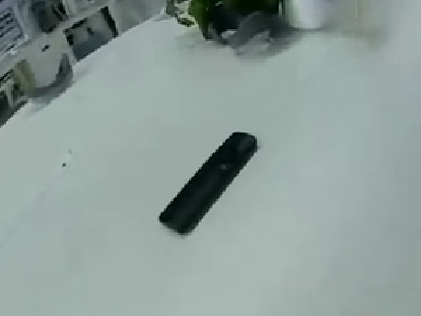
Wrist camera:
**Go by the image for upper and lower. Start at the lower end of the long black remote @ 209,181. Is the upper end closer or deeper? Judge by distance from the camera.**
deeper

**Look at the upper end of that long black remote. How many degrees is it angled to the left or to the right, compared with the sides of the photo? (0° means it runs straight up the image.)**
39 degrees to the right

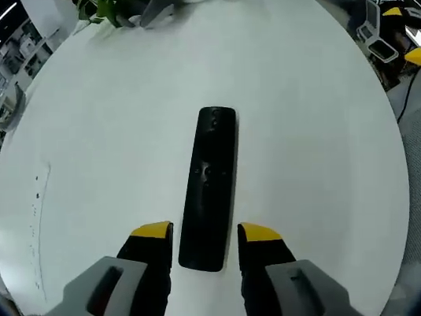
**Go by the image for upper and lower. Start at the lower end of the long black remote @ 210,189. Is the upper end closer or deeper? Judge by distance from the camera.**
deeper

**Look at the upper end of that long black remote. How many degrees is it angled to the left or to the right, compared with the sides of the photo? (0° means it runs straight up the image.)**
7 degrees to the right

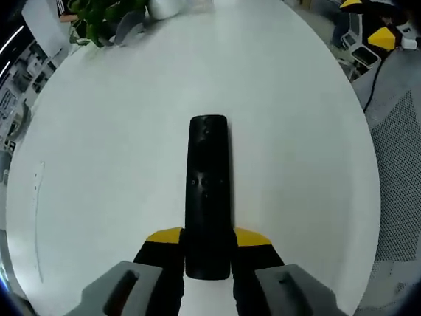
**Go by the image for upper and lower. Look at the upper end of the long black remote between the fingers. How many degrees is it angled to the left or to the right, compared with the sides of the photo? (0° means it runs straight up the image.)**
1 degree to the right

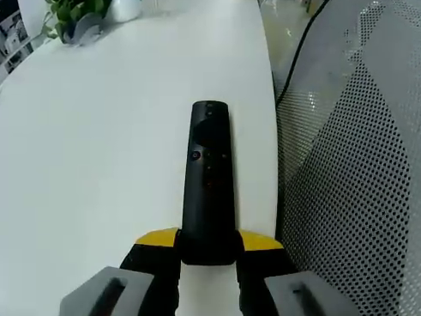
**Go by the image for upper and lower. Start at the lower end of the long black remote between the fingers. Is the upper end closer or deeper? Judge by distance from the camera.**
deeper

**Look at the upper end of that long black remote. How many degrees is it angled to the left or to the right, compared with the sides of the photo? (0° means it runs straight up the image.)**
1 degree to the right

